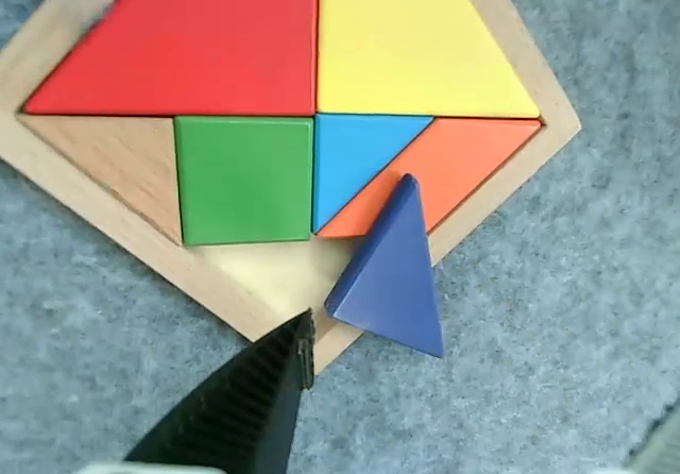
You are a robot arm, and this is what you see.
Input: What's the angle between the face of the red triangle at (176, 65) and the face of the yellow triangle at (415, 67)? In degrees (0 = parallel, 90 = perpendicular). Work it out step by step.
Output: Normal (right, down, forward): [0.24, 0.33, -0.91]
Other normal: [0.26, 0.34, -0.90]
Result: 2 deg
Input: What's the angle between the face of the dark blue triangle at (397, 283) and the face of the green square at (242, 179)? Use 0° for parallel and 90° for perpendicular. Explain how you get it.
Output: Normal (right, down, forward): [0.25, 0.34, -0.91]
Other normal: [0.25, 0.35, -0.90]
Result: 1 deg
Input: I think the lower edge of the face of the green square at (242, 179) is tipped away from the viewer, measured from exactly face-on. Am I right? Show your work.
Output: Normal (right, down, forward): [0.25, 0.35, -0.90]
Result: yep
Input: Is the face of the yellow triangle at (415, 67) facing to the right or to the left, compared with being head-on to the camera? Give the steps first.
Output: Normal (right, down, forward): [0.26, 0.34, -0.90]
Result: right
